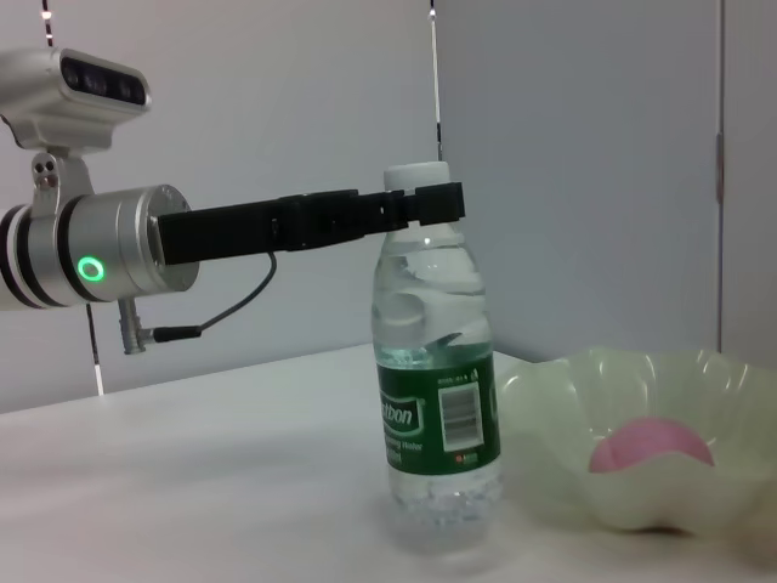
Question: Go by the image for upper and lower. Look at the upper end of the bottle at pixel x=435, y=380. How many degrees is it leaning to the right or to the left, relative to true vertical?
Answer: 1° to the left.

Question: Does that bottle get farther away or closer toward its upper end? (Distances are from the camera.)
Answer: Closer.

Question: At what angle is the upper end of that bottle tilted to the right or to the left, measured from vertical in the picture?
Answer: 5° to the left.

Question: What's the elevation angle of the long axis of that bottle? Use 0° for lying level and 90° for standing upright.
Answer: 89°.

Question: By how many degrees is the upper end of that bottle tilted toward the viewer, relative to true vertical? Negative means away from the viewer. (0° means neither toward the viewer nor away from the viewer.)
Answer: 0

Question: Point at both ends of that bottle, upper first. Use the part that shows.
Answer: x=422, y=223 and x=450, y=547

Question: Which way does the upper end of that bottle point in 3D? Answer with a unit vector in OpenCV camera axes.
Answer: x=-0.09, y=-0.98, z=-0.17

